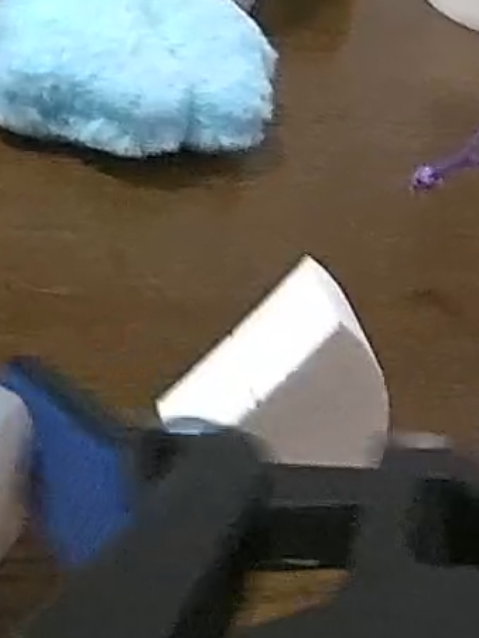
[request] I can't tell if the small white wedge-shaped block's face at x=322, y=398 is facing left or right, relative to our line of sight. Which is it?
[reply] right
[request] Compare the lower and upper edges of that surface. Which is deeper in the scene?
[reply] the lower edge
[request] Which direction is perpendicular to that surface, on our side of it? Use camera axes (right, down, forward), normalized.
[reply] (0.50, 0.28, -0.82)
